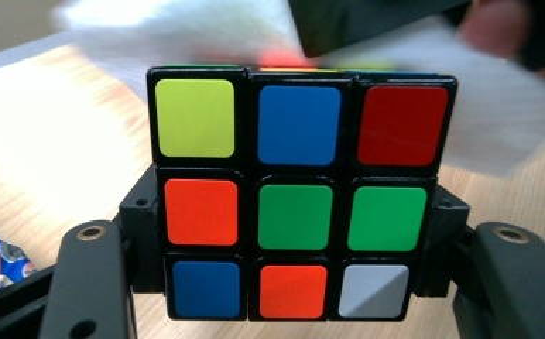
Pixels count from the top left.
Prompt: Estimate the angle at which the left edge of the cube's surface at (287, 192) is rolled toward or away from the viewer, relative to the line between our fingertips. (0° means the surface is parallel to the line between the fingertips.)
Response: away by 2 degrees

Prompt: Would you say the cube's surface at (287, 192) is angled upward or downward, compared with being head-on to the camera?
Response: down

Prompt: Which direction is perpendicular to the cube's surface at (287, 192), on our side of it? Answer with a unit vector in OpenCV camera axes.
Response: x=0.05, y=0.27, z=-0.96

